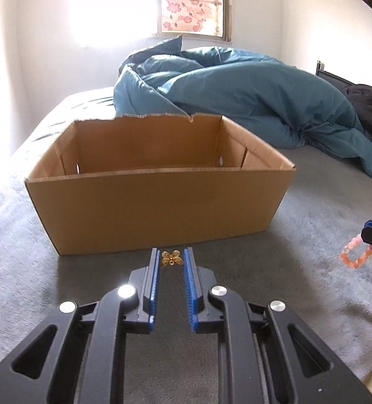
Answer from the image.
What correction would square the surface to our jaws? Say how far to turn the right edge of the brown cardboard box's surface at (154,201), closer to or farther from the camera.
Turn it 11 deg closer to the camera

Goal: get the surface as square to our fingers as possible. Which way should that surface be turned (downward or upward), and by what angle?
Turn it 29 deg upward

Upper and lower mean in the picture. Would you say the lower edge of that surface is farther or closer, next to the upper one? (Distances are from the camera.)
Farther

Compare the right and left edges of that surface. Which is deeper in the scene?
The right edge

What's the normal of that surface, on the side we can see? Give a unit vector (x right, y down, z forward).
(0.25, 0.66, -0.71)

